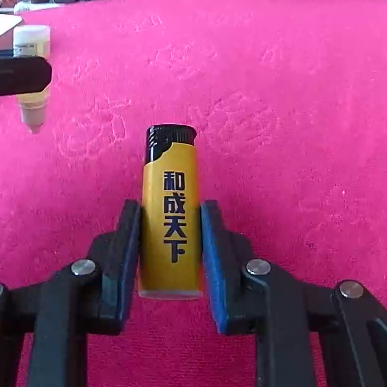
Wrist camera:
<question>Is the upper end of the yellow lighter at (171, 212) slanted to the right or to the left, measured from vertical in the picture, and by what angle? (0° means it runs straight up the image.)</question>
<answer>0°</answer>
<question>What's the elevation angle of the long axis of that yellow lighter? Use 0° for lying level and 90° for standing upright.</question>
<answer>1°</answer>
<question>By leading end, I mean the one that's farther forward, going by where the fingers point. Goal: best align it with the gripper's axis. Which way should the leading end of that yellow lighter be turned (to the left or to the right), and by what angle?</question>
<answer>0°</answer>
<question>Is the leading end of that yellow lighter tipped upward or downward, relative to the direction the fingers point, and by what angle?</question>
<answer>30° up</answer>
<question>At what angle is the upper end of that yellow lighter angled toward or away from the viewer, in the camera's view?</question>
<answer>32° away</answer>
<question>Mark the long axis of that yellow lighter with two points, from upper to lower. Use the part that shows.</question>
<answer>(170, 125) and (171, 299)</answer>
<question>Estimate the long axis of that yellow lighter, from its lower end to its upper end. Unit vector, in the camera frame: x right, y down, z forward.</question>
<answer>[-0.05, -0.84, 0.55]</answer>
